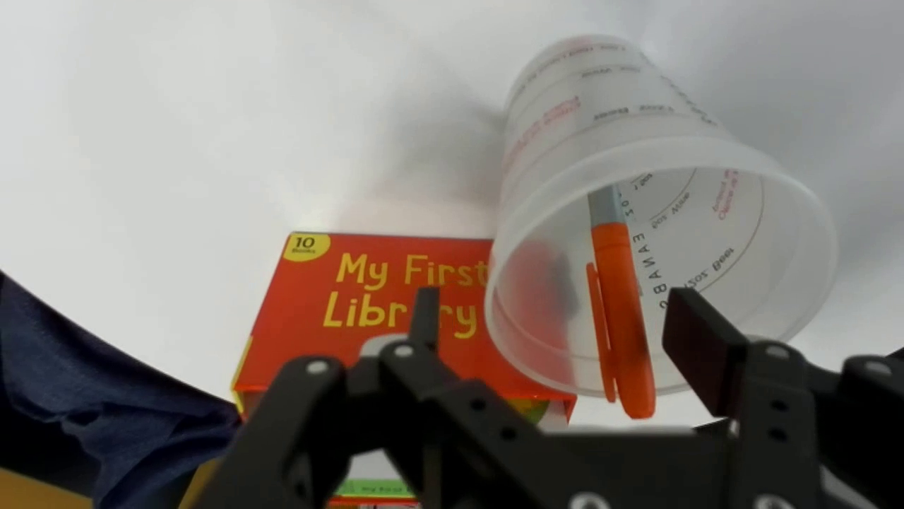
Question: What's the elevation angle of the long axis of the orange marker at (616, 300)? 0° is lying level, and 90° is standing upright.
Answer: 59°

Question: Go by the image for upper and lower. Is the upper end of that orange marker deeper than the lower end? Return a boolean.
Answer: true

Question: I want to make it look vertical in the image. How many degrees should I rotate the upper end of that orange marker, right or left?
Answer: turn it right by 7°

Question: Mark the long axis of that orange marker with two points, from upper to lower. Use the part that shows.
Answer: (603, 187) and (630, 418)

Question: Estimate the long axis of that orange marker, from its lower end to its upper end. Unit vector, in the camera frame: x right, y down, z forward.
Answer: (-0.02, -0.96, 0.28)

